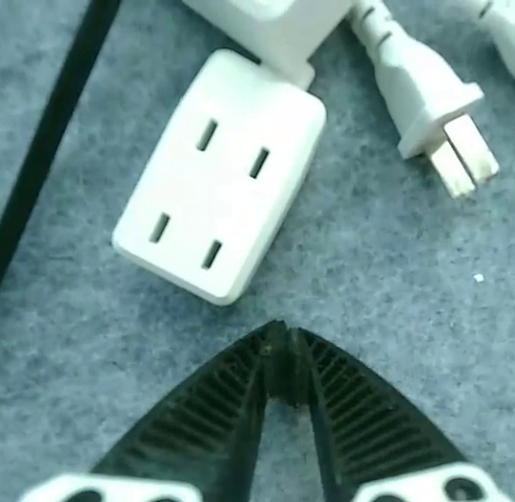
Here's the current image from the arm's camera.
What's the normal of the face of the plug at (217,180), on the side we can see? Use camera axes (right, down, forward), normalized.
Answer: [-0.12, 0.01, -0.99]
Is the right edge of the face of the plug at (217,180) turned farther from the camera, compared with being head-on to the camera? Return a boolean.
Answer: False
